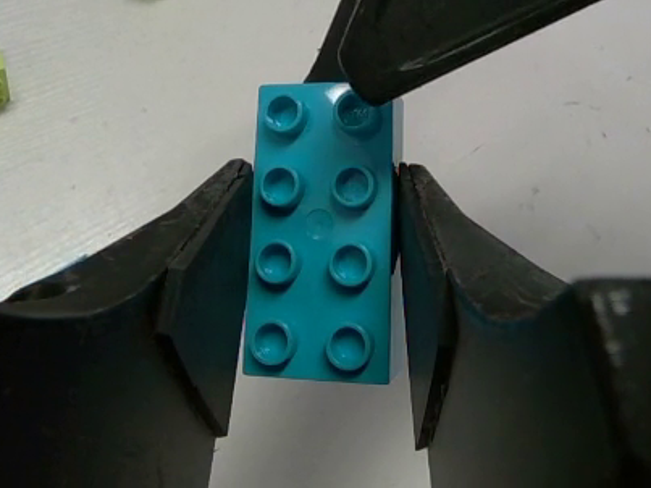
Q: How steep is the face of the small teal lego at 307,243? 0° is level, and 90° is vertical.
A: 32 deg
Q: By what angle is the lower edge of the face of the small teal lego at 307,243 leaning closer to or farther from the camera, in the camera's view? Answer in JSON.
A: {"direction": "closer", "degrees": 2}
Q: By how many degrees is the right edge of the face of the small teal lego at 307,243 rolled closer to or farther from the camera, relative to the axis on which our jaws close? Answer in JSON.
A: {"direction": "closer", "degrees": 6}
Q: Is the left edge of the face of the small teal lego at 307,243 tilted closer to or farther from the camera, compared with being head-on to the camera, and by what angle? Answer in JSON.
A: {"direction": "farther", "degrees": 10}
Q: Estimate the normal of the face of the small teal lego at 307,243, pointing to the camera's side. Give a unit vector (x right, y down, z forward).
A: [-0.15, -0.04, -0.99]
